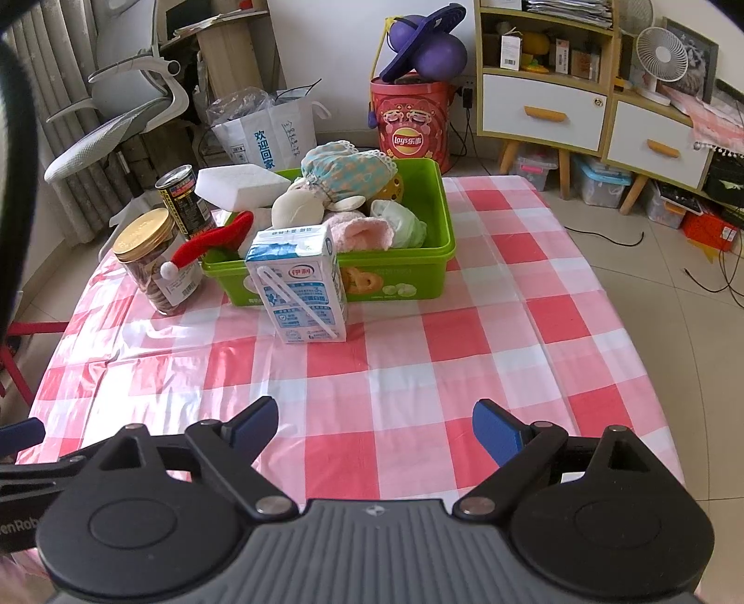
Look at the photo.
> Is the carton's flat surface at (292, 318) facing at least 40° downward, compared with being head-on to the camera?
Yes
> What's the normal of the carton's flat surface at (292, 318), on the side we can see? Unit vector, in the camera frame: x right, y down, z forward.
[-0.01, 0.72, -0.69]
